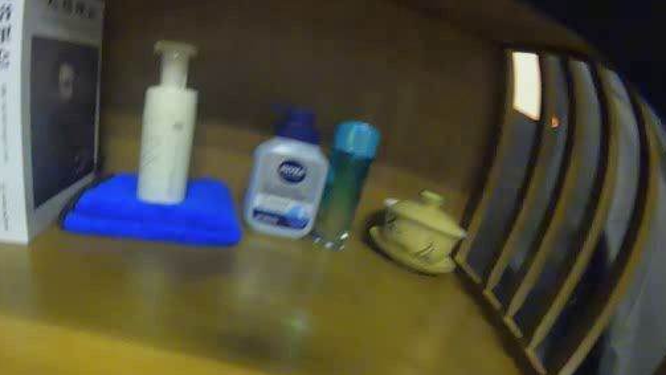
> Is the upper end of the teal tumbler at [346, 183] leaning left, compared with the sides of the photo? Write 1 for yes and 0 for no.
0
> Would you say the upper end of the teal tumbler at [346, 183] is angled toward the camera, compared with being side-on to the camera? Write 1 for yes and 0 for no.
1
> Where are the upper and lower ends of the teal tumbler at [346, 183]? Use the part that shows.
[360, 120] and [327, 247]
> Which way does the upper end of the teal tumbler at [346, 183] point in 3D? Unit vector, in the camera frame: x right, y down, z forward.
(0.26, -0.94, -0.21)
